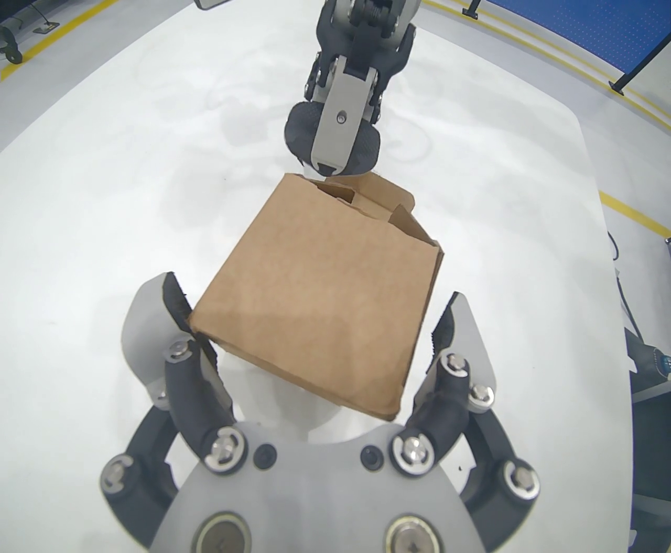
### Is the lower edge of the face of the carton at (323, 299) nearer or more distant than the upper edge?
nearer

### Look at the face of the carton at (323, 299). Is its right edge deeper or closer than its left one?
deeper

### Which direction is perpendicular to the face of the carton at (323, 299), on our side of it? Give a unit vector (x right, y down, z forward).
x=0.24, y=-0.41, z=-0.88

